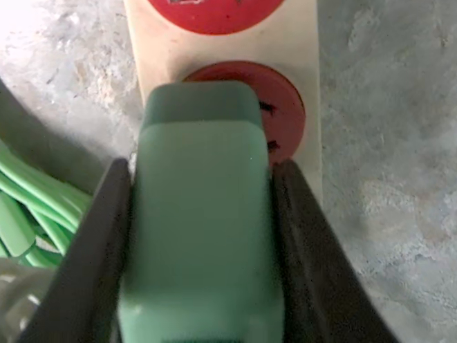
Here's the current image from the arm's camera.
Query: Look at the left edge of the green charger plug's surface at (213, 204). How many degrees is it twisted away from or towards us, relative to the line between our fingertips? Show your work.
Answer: Normal (right, down, forward): [0.01, -0.56, -0.83]
Line between the fingertips: [1.00, -0.01, 0.07]
Result: away from us by 2°
